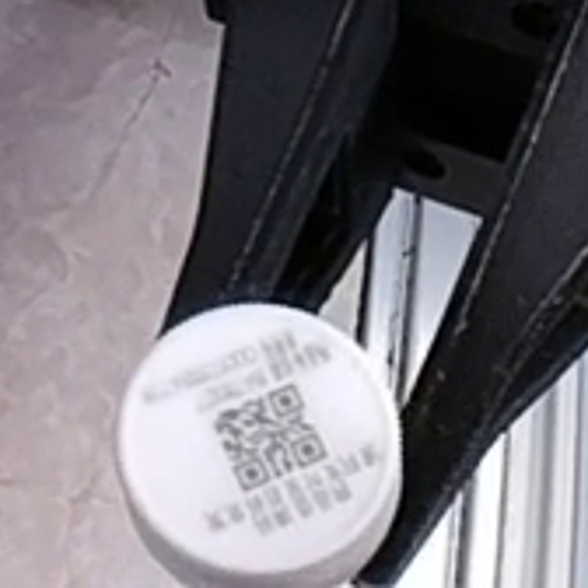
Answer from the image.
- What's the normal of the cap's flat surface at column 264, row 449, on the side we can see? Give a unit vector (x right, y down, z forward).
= x=0.01, y=-0.23, z=-0.97
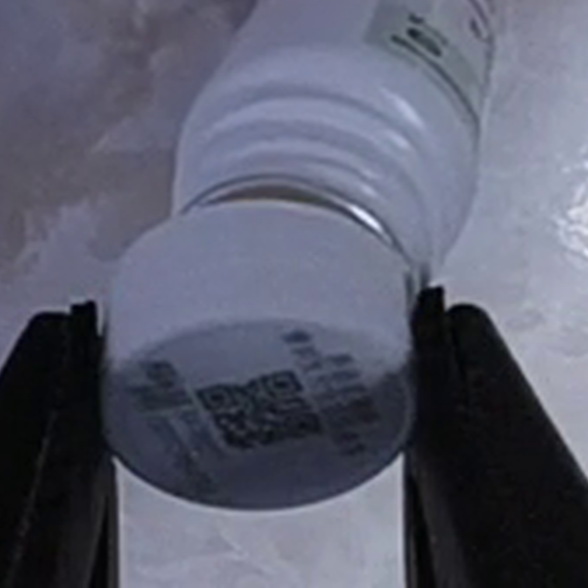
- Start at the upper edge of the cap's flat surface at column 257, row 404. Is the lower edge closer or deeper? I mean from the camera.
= Deeper.
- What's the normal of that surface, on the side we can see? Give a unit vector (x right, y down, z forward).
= x=-0.03, y=0.63, z=-0.78
